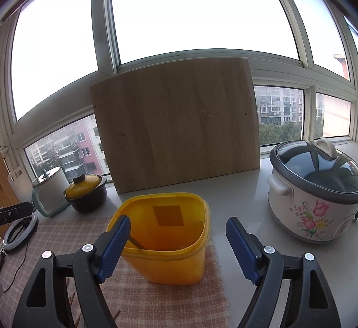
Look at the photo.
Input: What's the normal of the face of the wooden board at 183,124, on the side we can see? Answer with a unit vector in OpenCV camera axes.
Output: x=0.04, y=0.30, z=-0.95
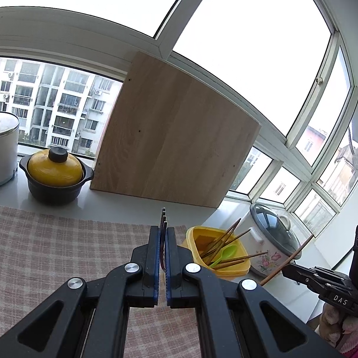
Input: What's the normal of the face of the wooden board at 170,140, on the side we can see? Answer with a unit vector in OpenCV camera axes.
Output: x=0.43, y=0.48, z=-0.76
